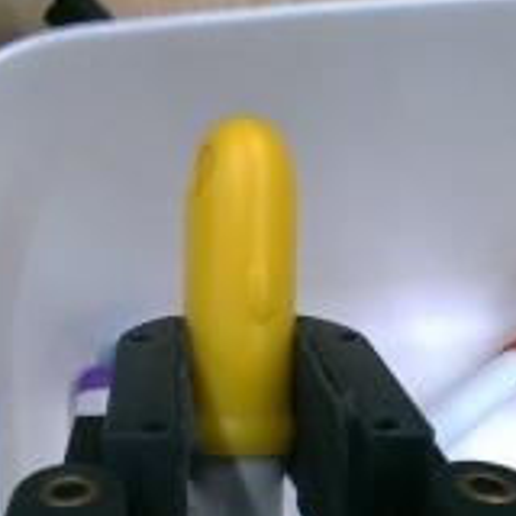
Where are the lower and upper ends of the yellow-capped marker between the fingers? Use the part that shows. x=250, y=456 and x=236, y=118
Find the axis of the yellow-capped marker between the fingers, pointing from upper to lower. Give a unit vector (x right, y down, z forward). [0.05, 0.98, -0.17]
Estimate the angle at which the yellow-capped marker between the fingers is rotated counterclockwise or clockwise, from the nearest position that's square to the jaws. CCW by 2°
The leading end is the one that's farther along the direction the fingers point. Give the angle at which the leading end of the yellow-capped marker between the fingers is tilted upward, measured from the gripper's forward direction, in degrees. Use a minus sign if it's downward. 67
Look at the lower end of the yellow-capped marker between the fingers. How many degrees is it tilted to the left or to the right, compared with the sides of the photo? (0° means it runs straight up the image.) Right by 2°
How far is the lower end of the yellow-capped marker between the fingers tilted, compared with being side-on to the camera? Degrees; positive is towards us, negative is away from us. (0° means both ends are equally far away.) 8
